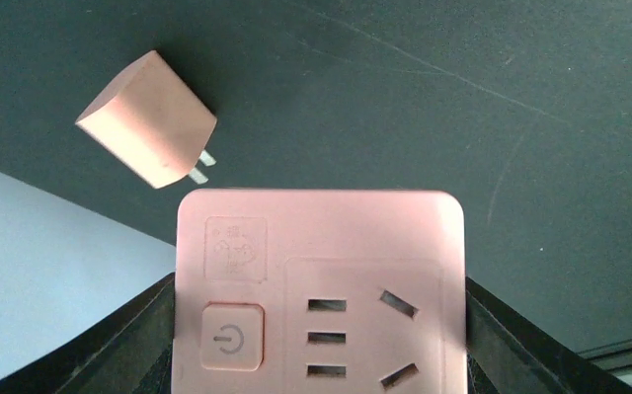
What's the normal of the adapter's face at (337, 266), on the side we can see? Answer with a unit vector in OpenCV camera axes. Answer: (-0.07, 0.01, -1.00)
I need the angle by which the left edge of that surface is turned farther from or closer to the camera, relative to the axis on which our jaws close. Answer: farther by 3 deg
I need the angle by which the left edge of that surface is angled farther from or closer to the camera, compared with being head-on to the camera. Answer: farther by 1 deg
